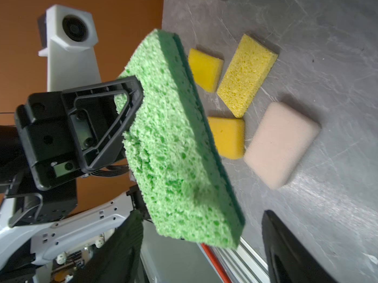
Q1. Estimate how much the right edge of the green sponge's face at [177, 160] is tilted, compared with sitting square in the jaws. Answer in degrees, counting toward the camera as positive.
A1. 36

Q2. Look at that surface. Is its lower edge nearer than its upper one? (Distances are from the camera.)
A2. no

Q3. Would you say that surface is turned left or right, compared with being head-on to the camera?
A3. left

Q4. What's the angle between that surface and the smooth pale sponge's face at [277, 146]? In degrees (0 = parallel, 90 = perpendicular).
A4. 21°

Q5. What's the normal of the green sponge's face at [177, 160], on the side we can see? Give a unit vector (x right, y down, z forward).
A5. x=-0.63, y=0.32, z=-0.71

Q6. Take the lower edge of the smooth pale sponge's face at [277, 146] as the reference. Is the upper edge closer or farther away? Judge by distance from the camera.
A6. closer

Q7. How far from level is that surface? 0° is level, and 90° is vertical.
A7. 1°

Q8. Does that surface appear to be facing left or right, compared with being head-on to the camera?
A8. left

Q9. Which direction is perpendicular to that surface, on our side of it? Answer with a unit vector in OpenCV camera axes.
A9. x=-0.85, y=0.09, z=-0.52

